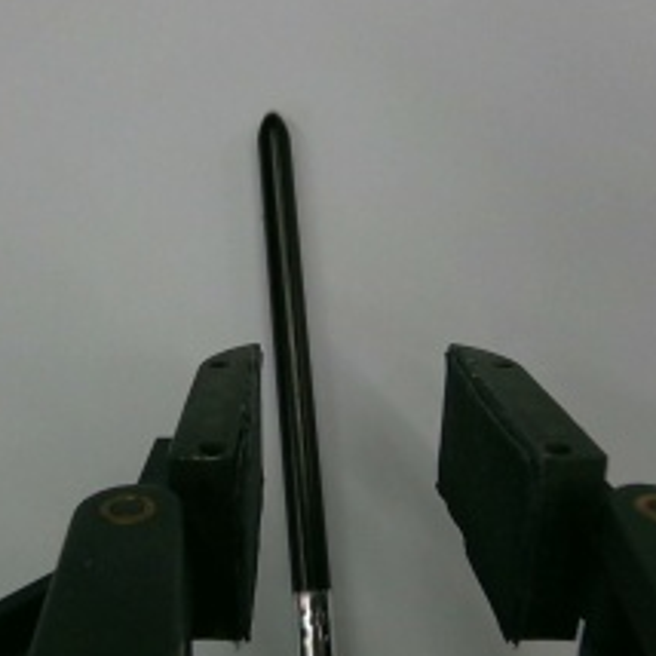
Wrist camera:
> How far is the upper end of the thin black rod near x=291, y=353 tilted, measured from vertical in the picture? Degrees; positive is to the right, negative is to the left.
-5
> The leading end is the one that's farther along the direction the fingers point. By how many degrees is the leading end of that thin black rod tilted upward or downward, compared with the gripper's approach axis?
Up by 59 degrees.
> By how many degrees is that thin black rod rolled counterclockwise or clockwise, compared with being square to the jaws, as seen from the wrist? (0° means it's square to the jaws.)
CCW by 6 degrees.
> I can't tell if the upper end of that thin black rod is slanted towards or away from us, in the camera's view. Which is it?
Away.
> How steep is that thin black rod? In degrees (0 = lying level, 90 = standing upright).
0 degrees.
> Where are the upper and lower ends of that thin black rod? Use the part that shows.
x=271, y=114 and x=311, y=591
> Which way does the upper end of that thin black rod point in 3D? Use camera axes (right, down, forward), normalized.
(-0.09, -0.96, 0.28)
